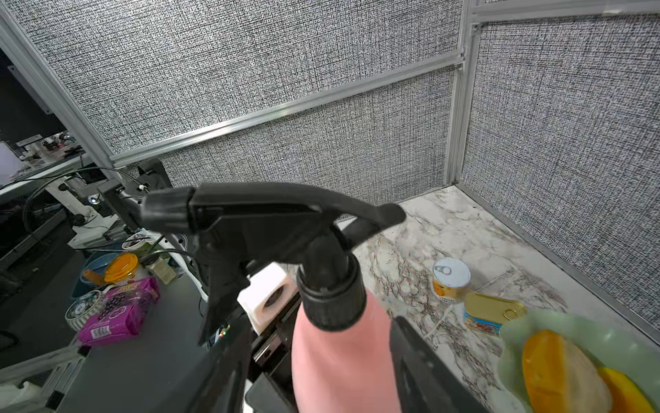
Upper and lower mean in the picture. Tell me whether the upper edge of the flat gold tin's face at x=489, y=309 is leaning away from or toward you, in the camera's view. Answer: Away from me
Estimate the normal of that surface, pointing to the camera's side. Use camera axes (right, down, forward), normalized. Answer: (-0.29, -0.69, -0.66)
